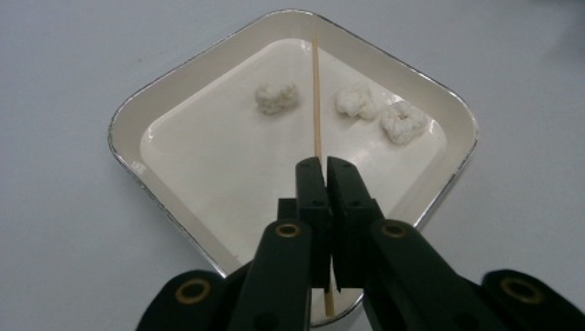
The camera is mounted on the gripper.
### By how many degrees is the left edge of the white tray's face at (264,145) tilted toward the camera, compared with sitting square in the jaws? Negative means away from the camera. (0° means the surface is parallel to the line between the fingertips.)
1

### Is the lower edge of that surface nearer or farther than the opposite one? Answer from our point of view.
Nearer.

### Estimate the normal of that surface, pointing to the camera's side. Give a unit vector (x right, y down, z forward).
(0.02, -0.49, -0.87)

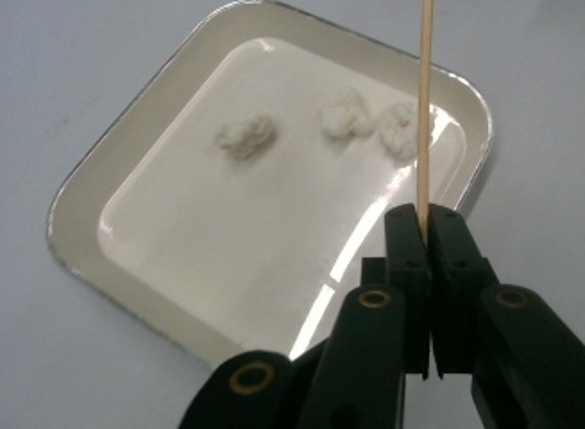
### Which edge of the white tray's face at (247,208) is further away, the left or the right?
Left.

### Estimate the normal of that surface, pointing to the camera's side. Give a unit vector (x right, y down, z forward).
(-0.26, -0.31, -0.91)

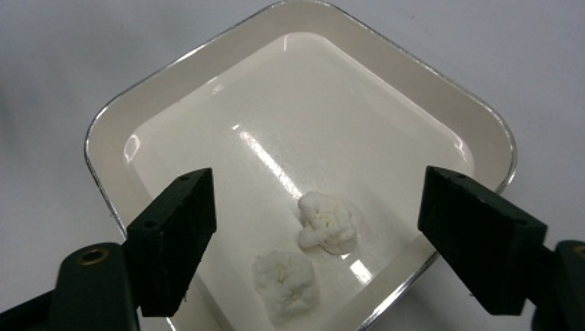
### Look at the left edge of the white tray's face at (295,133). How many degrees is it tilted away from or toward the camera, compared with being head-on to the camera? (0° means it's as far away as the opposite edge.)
Away by 6 degrees.

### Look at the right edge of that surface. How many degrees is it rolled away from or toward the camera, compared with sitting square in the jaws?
Toward by 6 degrees.

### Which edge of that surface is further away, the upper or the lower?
Upper.

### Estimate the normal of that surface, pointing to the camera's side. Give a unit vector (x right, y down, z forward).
(-0.10, -0.47, -0.88)

